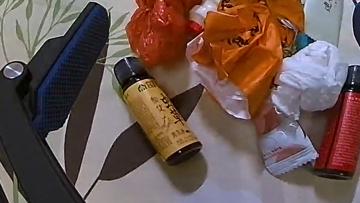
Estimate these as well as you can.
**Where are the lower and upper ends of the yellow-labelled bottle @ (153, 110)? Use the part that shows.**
(186, 160) and (123, 58)

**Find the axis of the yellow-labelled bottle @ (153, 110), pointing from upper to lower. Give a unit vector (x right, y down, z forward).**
(0.50, 0.78, -0.38)

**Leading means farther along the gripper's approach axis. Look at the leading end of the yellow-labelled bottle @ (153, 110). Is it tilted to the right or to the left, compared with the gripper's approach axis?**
To the left

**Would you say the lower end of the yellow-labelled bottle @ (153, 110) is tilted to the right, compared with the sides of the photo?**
Yes

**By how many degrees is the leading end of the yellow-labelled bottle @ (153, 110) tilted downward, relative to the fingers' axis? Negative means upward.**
-19

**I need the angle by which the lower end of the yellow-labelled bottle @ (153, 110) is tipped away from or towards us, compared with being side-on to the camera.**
24° towards us

